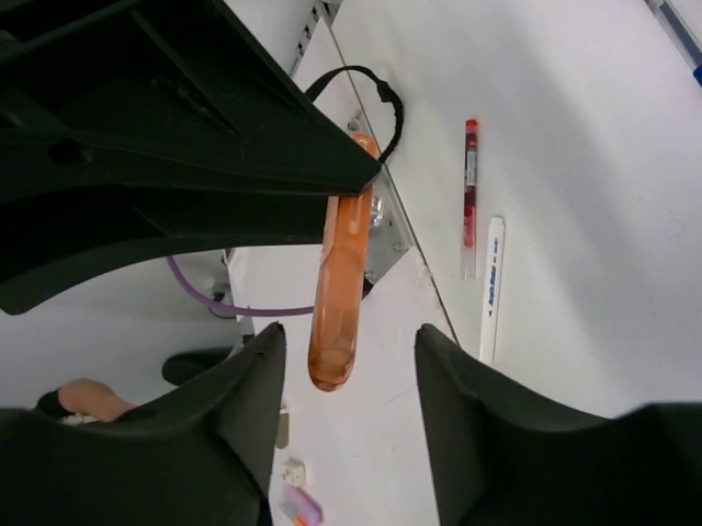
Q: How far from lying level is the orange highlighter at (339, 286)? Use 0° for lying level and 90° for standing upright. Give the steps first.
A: Ends: upper (349, 184); lower (329, 391)
Axis, lower to upper (right, down, forward): x=0.08, y=-0.93, z=0.36
Up: x=-0.86, y=-0.01, z=-0.52
Result: 14 degrees
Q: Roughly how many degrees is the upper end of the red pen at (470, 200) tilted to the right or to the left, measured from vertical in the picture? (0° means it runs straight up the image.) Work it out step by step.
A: Ends: upper (471, 119); lower (468, 279)
Result: 1 degree right
